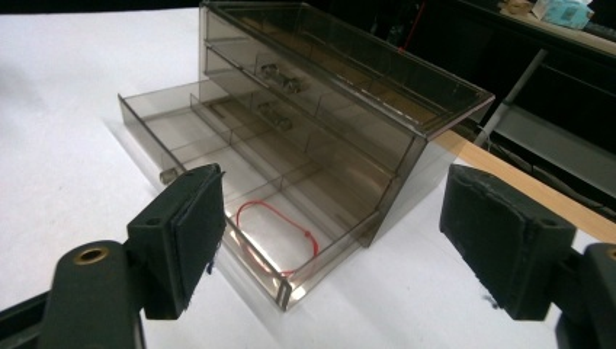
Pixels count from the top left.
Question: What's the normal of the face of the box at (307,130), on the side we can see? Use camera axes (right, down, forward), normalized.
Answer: x=-0.68, y=0.31, z=-0.67

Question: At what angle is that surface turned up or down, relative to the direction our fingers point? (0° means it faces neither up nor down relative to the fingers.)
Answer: down by 8 deg

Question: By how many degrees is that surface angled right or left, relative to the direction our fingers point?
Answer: left by 43 deg

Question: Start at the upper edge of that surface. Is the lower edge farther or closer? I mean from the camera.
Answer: farther

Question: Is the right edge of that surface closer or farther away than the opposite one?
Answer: closer

